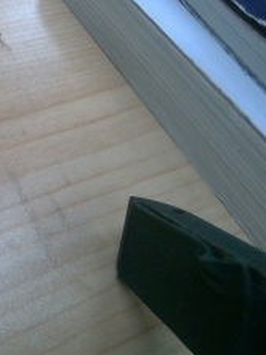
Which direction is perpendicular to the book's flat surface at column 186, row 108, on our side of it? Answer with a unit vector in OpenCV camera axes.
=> (-0.73, 0.26, -0.63)
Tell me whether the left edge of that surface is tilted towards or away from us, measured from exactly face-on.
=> Away
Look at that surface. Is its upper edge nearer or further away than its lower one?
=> Nearer
